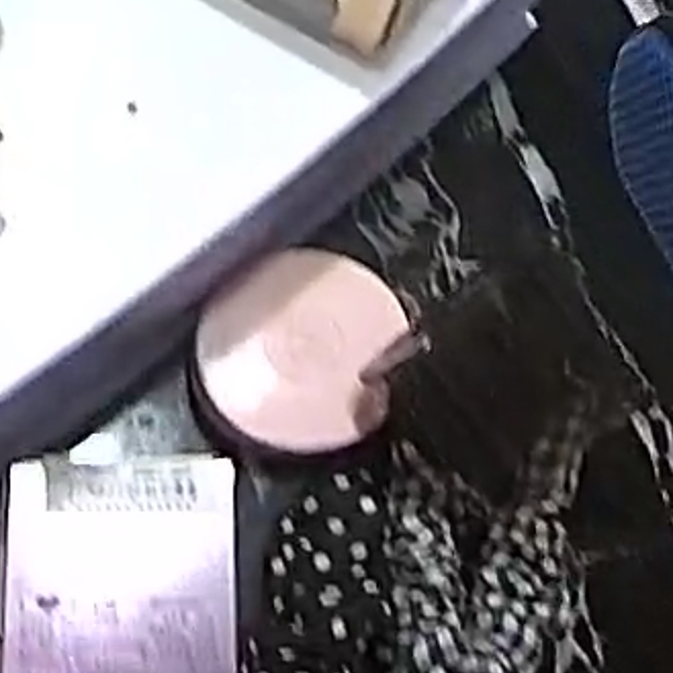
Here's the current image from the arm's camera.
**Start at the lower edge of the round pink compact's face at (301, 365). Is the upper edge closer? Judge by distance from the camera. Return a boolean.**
false

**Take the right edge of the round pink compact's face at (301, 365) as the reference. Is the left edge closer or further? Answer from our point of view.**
closer

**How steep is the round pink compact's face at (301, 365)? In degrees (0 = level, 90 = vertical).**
1 deg

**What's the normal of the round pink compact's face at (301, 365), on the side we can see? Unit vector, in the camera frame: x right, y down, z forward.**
x=0.19, y=-0.28, z=-0.94

